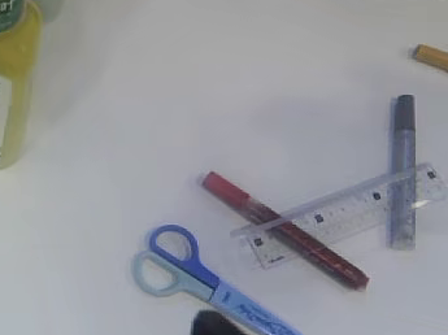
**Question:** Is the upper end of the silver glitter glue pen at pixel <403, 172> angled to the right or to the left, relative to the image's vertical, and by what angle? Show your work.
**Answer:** Ends: upper <404, 95>; lower <403, 249>
Result: 0 degrees

